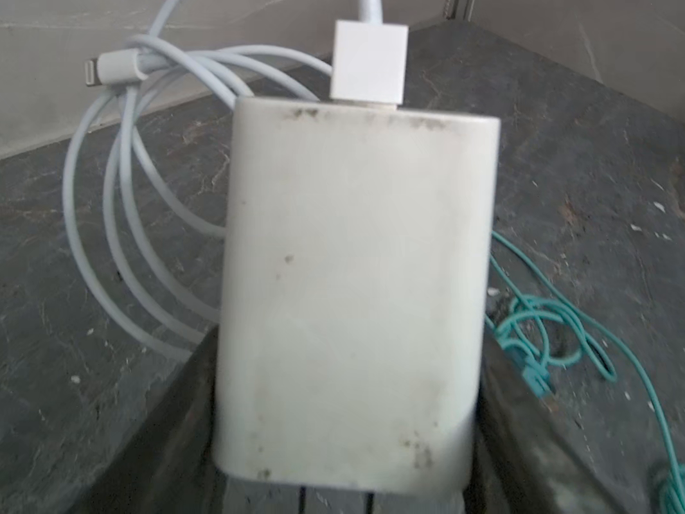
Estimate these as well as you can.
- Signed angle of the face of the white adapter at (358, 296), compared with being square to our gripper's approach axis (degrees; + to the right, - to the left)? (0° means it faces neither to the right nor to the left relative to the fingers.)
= -1
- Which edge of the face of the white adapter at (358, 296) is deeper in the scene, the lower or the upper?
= lower
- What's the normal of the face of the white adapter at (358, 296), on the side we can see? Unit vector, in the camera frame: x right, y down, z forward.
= [-0.02, 0.31, -0.95]
